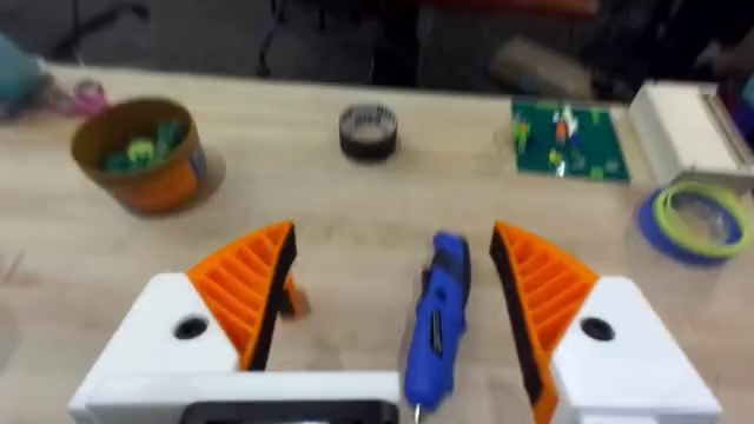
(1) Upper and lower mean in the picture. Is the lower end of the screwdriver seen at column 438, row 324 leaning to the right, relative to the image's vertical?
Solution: no
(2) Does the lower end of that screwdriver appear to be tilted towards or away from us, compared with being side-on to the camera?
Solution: towards
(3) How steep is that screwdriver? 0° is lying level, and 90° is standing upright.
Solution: 2°
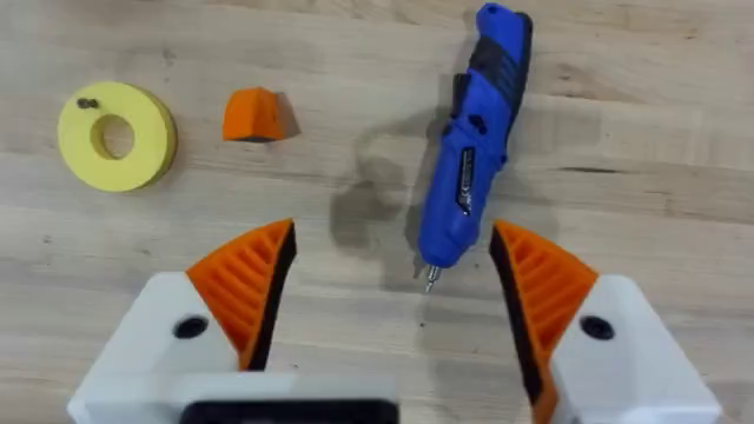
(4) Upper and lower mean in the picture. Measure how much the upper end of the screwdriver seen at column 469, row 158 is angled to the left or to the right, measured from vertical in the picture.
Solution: 17° right
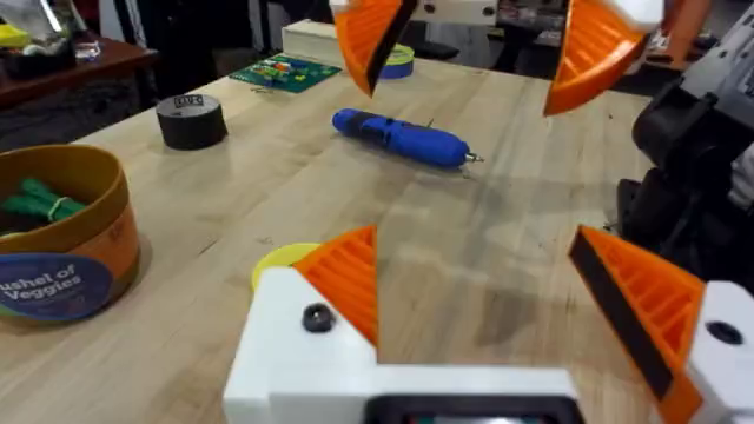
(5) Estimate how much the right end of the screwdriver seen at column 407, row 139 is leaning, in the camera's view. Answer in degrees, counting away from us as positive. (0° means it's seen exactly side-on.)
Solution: -26
